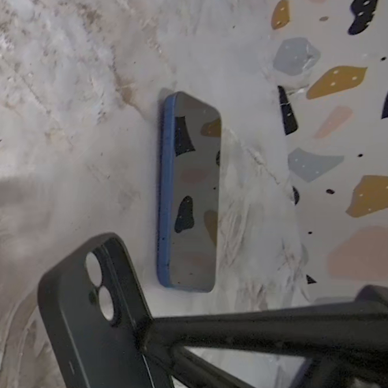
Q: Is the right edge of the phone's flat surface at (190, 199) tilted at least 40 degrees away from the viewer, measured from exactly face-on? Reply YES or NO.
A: YES
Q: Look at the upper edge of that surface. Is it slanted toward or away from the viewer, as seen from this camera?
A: away
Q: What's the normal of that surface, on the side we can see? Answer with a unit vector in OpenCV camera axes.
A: [0.90, -0.13, -0.42]
